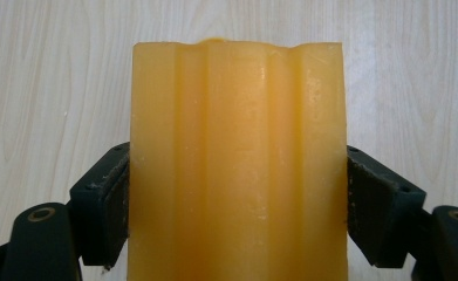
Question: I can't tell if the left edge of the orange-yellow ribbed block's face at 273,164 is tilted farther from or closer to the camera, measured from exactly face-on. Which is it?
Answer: closer to the camera

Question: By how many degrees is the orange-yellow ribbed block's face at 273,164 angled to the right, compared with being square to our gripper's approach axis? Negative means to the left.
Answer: 6

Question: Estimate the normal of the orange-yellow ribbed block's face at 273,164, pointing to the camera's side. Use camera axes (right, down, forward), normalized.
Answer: x=0.17, y=-0.04, z=-0.99

